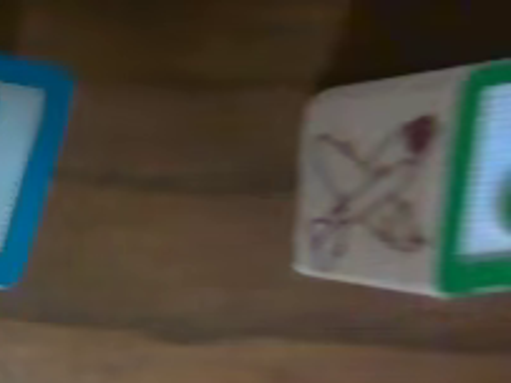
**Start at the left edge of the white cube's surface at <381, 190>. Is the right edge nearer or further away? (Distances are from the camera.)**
Nearer

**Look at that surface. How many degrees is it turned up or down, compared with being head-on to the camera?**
Down by 4°

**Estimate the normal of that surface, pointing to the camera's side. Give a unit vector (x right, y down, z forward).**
[-0.87, 0.05, -0.50]

